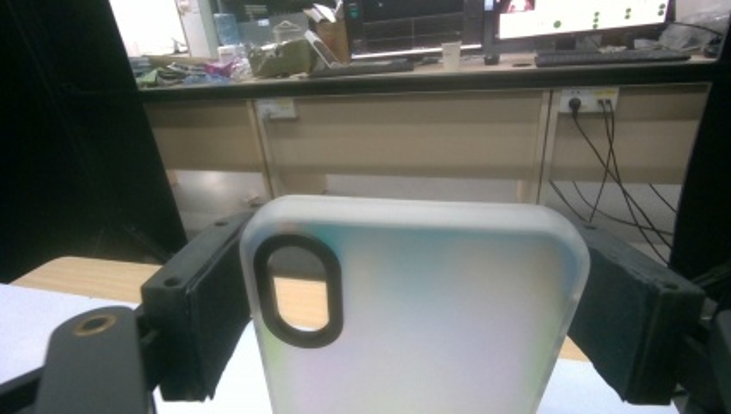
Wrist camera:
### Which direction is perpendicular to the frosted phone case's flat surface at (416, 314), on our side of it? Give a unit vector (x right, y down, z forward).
[-0.07, 0.40, -0.91]

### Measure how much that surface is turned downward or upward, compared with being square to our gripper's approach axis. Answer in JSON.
{"direction": "down", "degrees": 6}

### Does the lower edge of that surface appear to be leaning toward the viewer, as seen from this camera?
No.

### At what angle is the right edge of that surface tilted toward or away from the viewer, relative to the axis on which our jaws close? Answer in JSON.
{"direction": "toward", "degrees": 4}

